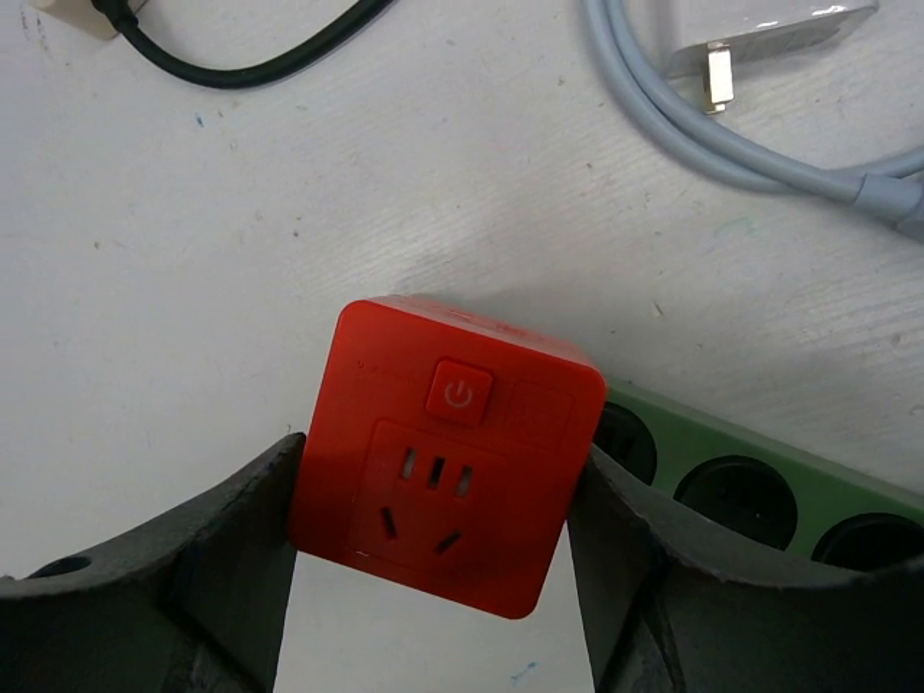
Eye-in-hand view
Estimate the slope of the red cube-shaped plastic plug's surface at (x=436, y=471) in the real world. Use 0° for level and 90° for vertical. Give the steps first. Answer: Normal (right, down, forward): x=-0.07, y=0.04, z=-1.00
Up: x=-0.25, y=0.14, z=-0.96
Result: 12°
